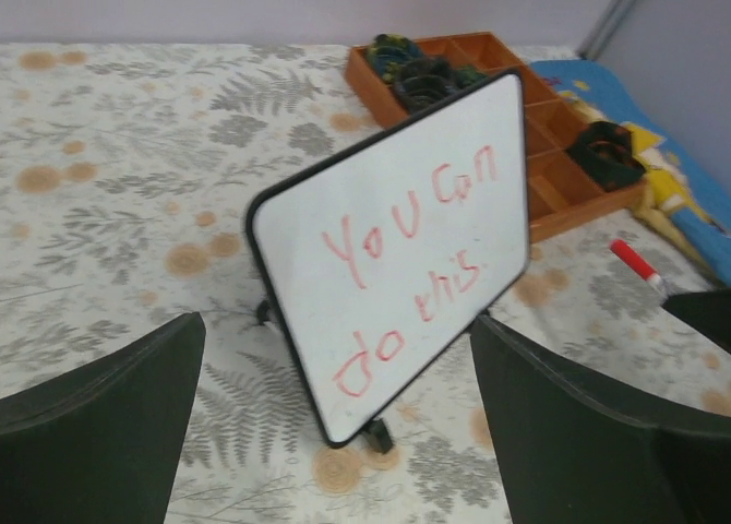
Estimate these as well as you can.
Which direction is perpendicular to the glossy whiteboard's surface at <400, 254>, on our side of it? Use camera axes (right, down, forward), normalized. [0.70, 0.22, -0.69]
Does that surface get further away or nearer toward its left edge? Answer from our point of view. Nearer
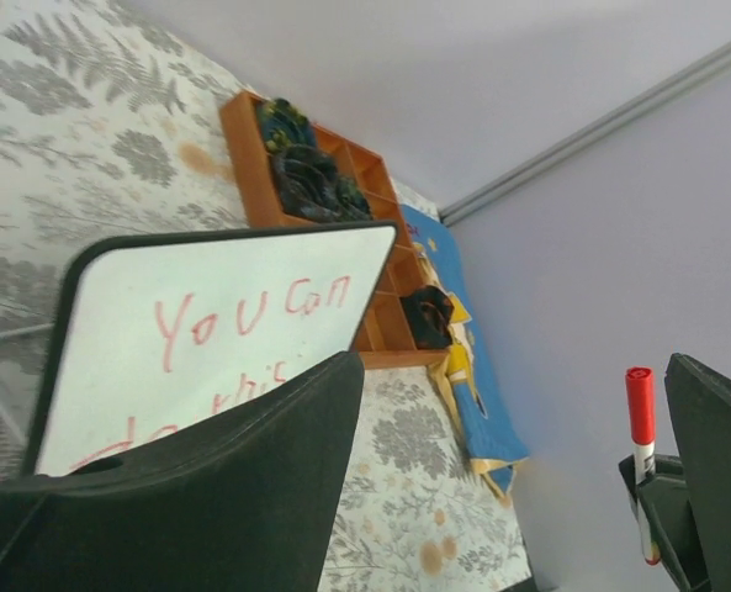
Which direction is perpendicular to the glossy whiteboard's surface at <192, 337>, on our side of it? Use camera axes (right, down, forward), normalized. [0.77, 0.49, -0.41]
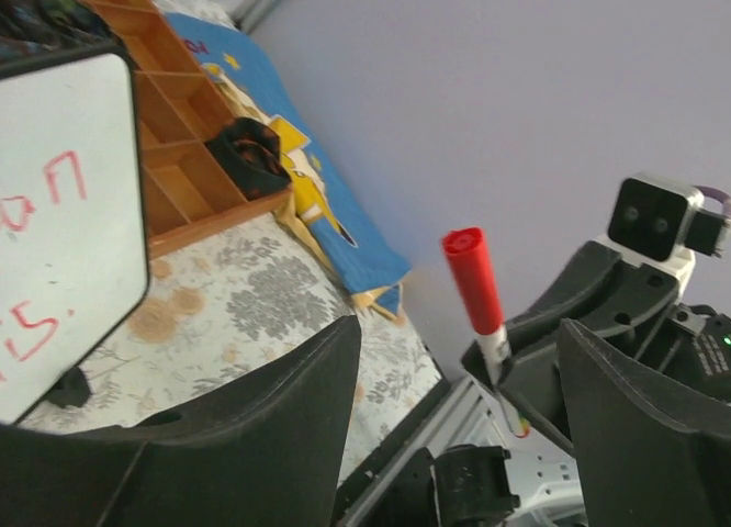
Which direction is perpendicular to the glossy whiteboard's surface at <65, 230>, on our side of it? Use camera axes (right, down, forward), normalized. [0.96, 0.28, -0.08]
